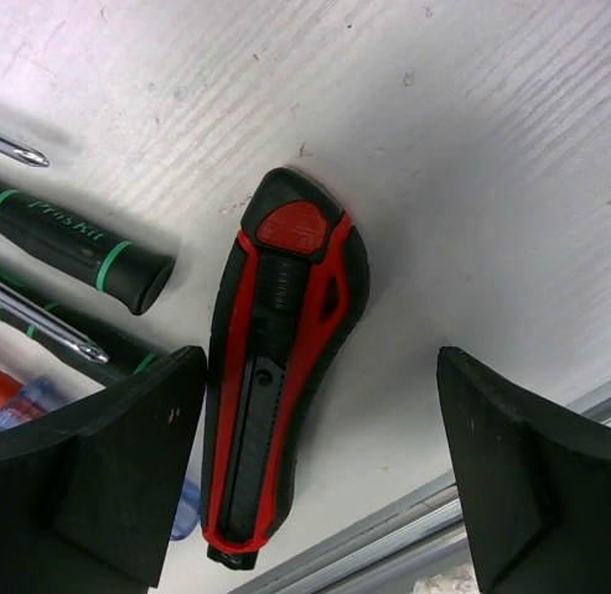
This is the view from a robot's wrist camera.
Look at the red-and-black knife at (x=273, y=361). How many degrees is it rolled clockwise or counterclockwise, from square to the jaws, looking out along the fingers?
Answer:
clockwise by 15 deg
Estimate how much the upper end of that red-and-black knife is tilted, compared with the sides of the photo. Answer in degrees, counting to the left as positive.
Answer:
-12
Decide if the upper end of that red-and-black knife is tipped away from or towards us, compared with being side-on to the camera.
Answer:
towards us
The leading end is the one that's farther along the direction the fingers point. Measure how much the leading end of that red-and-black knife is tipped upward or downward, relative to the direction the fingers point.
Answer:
upward by 67 deg
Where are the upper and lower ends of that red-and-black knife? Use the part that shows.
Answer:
(x=313, y=174) and (x=230, y=568)
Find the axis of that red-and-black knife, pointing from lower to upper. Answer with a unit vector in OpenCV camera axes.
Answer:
(0.20, -0.87, -0.46)
